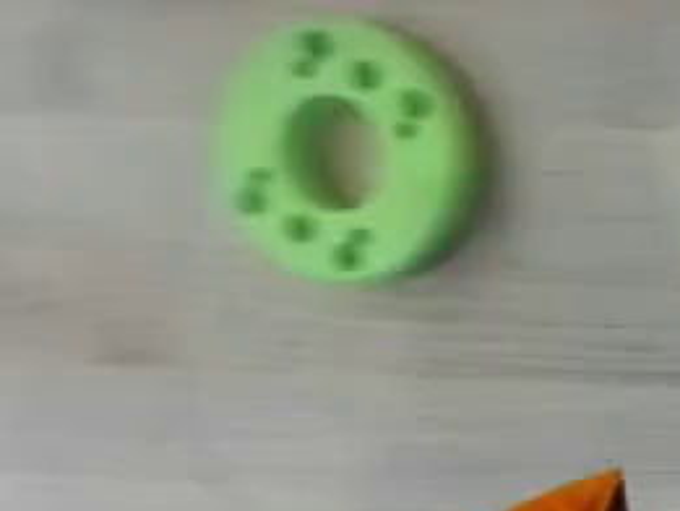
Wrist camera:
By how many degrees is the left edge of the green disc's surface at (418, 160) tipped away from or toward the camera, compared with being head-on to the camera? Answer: 29 degrees away
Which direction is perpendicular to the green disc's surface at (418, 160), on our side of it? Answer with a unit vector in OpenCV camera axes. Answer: x=-0.55, y=0.04, z=-0.84
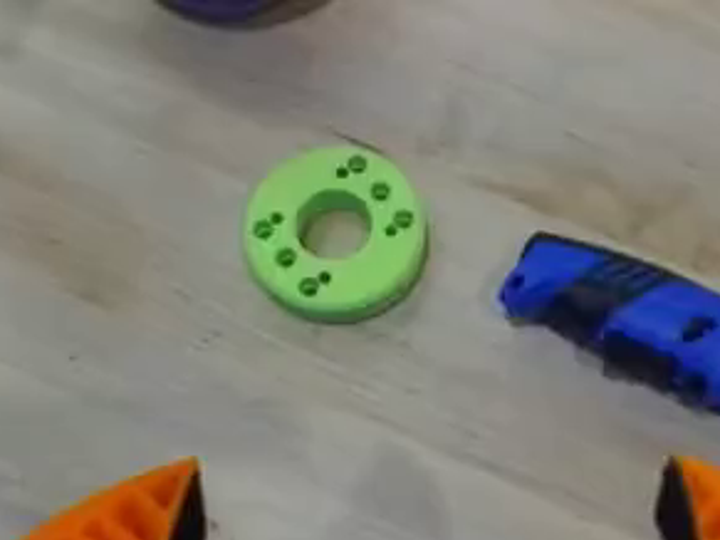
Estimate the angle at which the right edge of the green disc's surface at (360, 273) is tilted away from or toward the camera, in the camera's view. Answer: 5 degrees toward
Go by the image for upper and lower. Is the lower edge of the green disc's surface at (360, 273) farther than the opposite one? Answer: nope
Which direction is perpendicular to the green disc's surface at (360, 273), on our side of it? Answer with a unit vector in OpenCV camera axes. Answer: x=-0.08, y=-0.41, z=-0.91
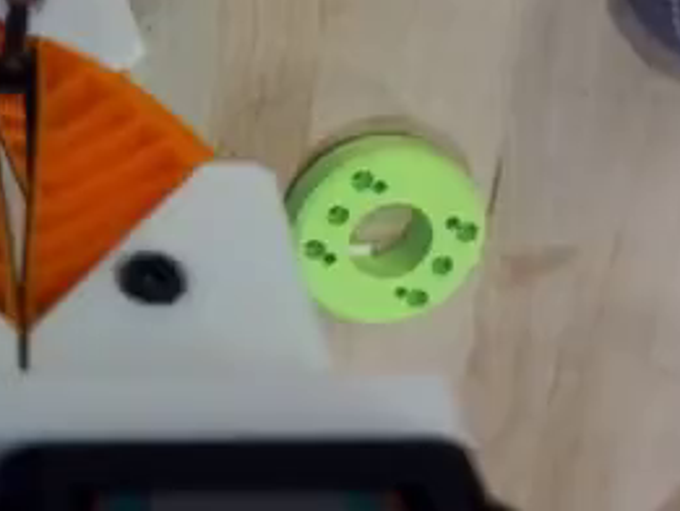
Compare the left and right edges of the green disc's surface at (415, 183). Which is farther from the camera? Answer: right
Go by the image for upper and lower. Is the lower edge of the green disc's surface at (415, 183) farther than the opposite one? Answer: yep
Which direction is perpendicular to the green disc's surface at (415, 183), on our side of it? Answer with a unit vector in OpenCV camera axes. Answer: x=0.34, y=0.49, z=-0.80
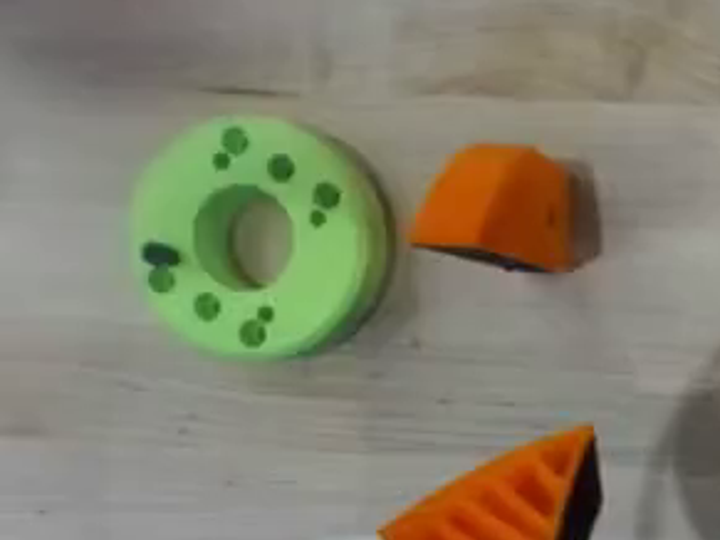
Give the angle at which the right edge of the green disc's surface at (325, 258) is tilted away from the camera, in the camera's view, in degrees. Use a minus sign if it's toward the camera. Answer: -30
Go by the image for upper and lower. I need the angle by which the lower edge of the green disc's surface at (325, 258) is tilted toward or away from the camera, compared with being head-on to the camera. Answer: 5 degrees toward
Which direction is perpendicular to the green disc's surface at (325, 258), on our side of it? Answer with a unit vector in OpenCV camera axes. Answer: x=-0.47, y=-0.07, z=-0.88
